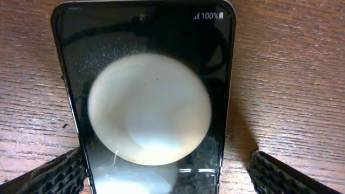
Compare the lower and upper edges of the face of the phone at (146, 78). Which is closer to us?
upper
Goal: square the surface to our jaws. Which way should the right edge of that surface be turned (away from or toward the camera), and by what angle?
0 deg
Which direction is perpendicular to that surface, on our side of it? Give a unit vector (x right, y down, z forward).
x=-0.01, y=0.25, z=-0.97
